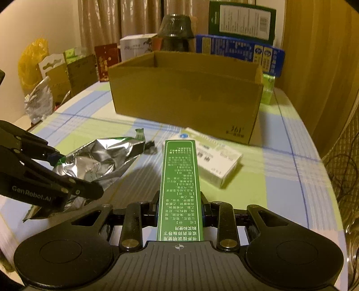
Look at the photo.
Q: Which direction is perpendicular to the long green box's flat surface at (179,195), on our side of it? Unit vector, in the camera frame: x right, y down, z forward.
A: x=-0.02, y=-0.75, z=-0.66
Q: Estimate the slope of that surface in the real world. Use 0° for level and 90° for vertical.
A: 1°
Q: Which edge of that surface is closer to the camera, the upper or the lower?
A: lower
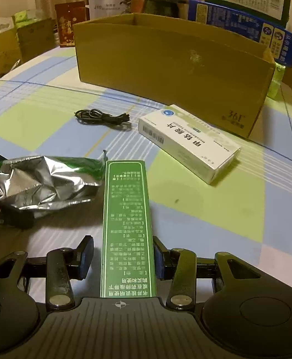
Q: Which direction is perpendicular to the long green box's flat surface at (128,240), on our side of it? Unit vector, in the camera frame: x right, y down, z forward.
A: x=0.06, y=-0.67, z=-0.74
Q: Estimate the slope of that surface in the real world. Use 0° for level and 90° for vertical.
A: 3°
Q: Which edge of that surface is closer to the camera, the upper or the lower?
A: lower
